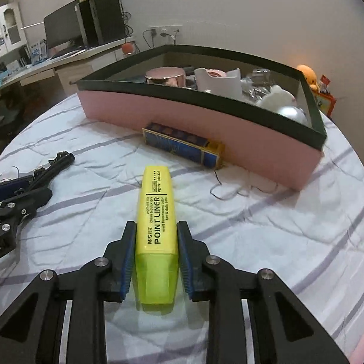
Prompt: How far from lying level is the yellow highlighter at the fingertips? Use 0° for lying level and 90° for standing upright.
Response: 3 degrees.

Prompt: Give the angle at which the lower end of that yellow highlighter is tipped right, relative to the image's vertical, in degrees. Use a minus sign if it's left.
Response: 0

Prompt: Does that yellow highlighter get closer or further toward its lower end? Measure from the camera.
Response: Closer.

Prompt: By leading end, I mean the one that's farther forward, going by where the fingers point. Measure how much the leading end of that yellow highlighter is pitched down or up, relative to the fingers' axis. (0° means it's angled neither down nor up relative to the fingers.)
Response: Up by 37 degrees.

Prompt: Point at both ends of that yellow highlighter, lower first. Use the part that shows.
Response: (x=156, y=307) and (x=156, y=165)

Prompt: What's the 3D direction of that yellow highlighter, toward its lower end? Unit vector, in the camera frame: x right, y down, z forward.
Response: [0.08, 0.79, -0.60]

